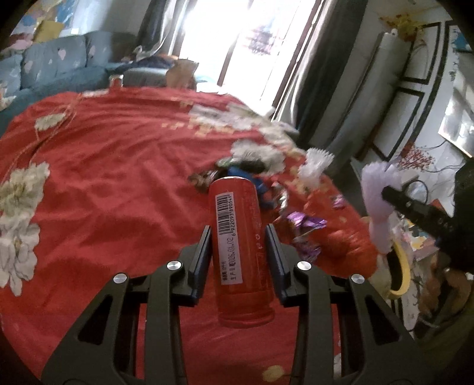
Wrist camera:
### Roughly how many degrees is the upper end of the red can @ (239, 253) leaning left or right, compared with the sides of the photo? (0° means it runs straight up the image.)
6° left

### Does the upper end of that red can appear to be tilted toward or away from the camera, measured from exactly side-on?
away

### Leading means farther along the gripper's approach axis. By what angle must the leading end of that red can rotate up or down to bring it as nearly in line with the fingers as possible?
turn it 47° down

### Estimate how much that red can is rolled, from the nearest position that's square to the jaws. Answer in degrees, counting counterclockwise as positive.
8

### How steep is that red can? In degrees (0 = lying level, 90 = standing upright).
18°

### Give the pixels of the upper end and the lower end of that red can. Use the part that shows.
(231, 176) and (247, 328)

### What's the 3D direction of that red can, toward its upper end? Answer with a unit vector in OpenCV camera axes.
(-0.10, -0.89, 0.44)

